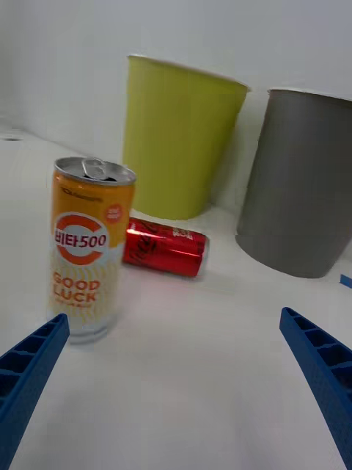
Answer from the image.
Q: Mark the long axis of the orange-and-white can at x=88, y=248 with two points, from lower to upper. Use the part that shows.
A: x=84, y=341 and x=92, y=158
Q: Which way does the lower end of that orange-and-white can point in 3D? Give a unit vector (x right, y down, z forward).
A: (-0.17, 0.88, 0.44)
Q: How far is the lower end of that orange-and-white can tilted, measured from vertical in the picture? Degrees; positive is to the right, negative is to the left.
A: -2
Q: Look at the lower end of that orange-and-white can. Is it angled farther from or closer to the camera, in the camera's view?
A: Farther.
